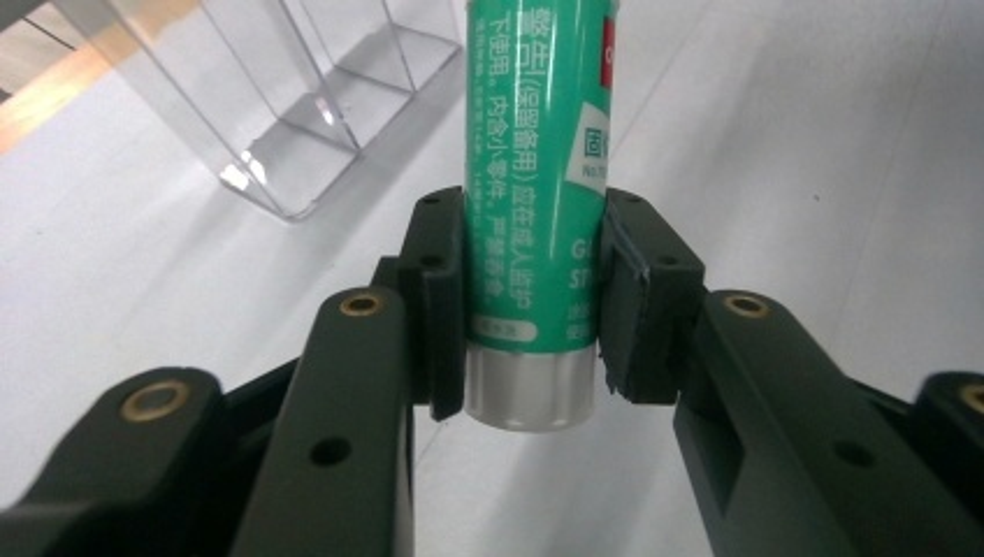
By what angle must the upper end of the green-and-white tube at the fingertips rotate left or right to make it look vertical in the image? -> turn it left by 1°
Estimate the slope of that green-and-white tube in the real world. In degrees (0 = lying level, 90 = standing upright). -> 38°
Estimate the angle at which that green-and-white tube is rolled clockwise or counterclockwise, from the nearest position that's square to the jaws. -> clockwise by 1°
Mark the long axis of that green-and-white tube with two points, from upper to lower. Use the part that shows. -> (541, 0) and (529, 431)
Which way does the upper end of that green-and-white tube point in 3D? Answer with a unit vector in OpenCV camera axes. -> [0.02, -0.99, -0.13]
